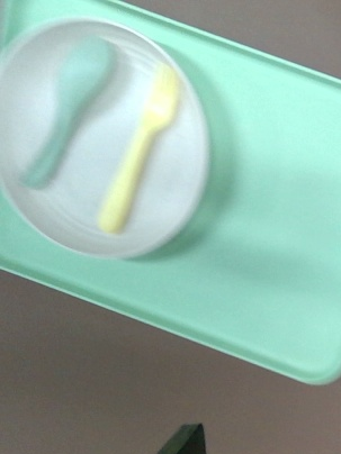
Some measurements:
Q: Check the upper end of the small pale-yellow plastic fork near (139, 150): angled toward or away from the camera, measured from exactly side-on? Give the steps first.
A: Ends: upper (175, 69); lower (104, 231)
Axis, lower to upper (right, down, forward): [0.39, -0.86, -0.34]
Result: toward
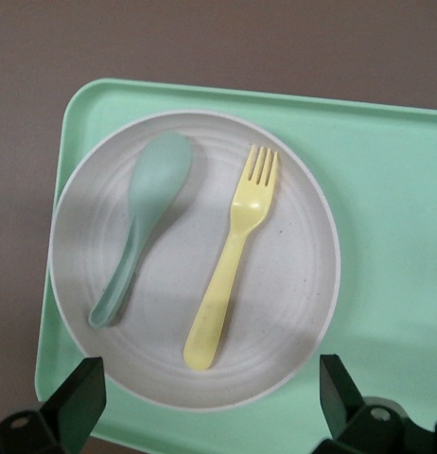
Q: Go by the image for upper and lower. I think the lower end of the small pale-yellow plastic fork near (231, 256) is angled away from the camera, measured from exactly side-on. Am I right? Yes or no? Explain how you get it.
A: Ends: lower (191, 368); upper (270, 149)
Axis, upper to lower (right, down, forward): [-0.33, 0.94, 0.13]
Result: yes
